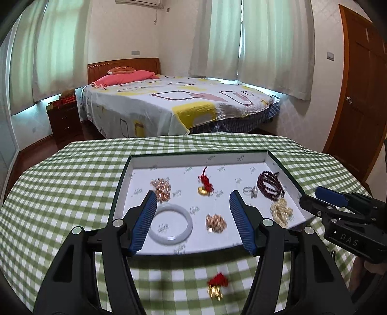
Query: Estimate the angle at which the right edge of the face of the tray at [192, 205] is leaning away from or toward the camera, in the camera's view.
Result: Away by 3°.
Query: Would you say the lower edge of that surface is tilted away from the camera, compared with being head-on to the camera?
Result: No.
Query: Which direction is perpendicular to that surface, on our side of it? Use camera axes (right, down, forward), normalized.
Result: x=0.05, y=-0.83, z=-0.56
